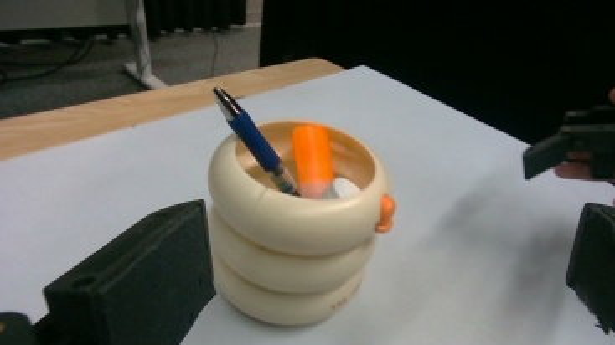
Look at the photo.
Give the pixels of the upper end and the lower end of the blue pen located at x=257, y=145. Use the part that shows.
x=215, y=87 and x=296, y=197
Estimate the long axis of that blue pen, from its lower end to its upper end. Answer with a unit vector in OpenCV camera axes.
x=-0.46, y=-0.70, z=-0.55
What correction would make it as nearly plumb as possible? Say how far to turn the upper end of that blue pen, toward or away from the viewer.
0 degrees.
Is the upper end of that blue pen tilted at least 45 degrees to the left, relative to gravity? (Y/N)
N
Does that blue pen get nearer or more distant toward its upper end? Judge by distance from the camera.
Nearer.
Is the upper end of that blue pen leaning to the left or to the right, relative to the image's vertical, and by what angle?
36 degrees left.
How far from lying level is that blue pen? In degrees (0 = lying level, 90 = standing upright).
54 degrees.
